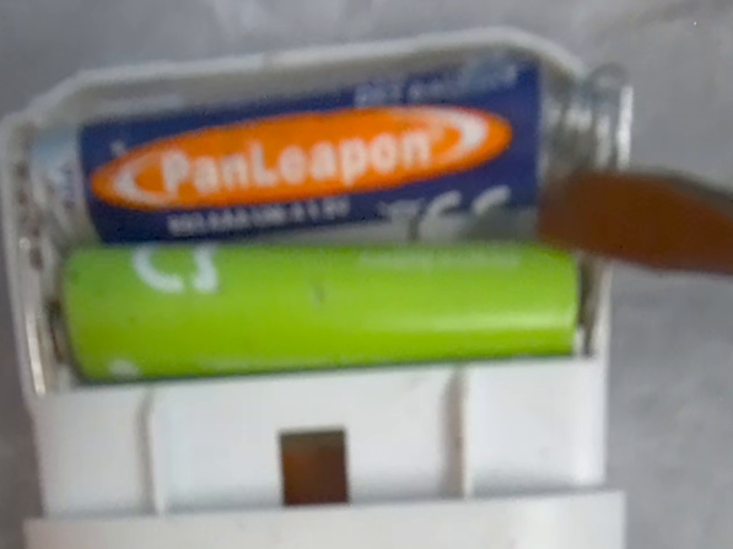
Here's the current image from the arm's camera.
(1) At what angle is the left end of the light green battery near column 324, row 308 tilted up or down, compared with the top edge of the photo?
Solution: 3° down
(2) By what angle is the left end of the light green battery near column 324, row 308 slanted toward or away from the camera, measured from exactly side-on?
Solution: 5° away from the camera
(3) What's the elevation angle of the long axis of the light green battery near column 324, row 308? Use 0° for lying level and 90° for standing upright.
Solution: 3°
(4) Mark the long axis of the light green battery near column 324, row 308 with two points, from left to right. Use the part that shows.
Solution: column 64, row 320 and column 580, row 296
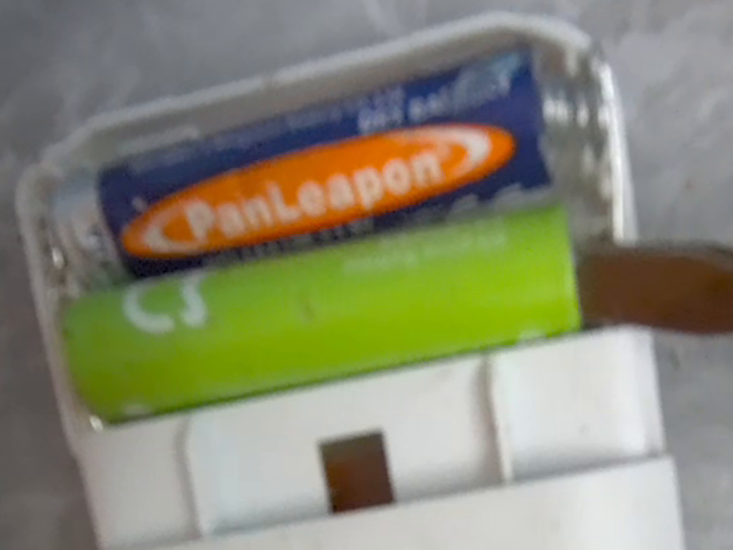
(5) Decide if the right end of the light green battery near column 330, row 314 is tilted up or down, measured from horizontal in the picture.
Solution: up
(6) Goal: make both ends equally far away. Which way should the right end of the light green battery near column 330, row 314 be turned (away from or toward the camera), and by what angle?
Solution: turn it 14° away from the camera
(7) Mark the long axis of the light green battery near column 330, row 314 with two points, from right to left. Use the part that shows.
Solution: column 575, row 262 and column 69, row 370
